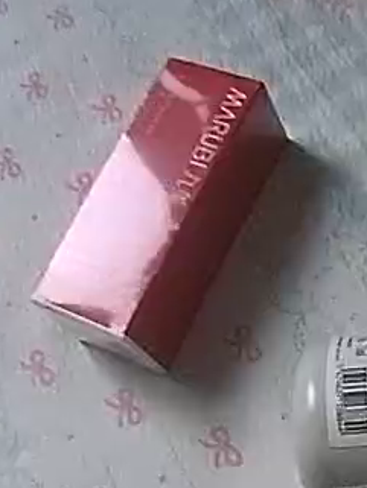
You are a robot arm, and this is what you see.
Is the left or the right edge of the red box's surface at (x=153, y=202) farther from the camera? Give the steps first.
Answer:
Normal (right, down, forward): (-0.30, -0.40, -0.86)
Result: the left edge
